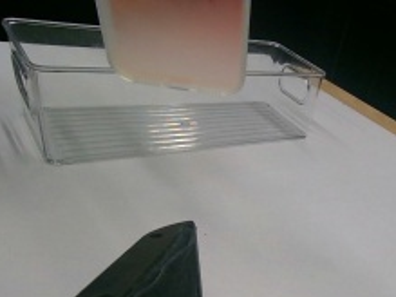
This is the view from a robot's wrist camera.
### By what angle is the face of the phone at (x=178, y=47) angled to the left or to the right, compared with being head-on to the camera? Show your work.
Normal (right, down, forward): (-0.26, 0.42, -0.87)
Result: 18° left

